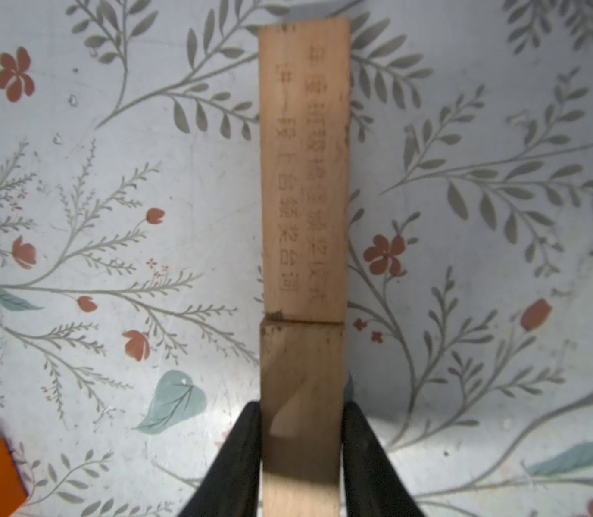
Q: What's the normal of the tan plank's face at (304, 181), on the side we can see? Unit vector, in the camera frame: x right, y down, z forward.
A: x=-0.13, y=0.14, z=-0.98
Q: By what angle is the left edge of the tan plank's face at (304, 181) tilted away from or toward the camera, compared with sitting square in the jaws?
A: away by 6 deg
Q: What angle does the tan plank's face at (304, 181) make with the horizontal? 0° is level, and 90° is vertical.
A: 3 deg
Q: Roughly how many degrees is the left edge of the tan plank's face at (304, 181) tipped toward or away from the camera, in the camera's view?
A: away by 6 deg
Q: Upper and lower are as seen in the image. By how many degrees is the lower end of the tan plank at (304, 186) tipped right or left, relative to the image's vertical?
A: right by 2 deg
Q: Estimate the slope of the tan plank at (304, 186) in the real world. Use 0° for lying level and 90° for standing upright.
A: 1 deg
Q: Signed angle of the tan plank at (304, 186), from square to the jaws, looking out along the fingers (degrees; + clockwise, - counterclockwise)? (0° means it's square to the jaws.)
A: -2
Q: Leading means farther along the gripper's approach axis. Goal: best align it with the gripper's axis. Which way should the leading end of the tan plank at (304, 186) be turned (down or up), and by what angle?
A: turn it down by 71 deg
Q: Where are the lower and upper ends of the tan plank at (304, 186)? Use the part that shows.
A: (308, 323) and (299, 19)
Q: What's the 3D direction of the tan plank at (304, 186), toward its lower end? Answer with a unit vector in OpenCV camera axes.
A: x=0.03, y=0.99, z=0.14
